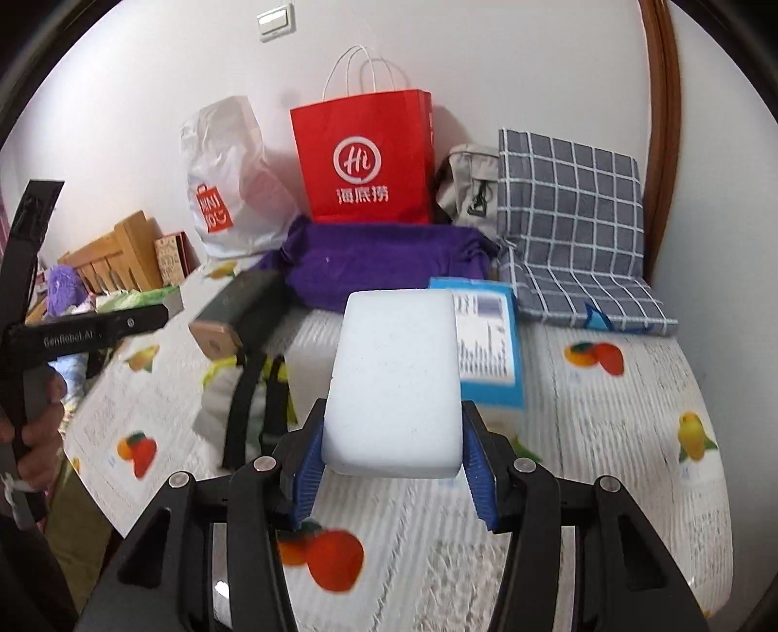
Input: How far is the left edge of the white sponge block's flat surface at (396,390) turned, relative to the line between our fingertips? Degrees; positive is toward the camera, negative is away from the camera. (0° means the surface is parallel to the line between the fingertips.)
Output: -5
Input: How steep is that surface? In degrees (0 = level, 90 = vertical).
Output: 9°
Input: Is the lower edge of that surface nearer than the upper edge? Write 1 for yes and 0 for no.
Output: 1
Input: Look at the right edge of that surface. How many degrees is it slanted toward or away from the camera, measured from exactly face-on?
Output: toward the camera by 5°
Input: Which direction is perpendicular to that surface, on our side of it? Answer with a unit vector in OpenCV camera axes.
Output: [-0.10, -0.65, -0.75]
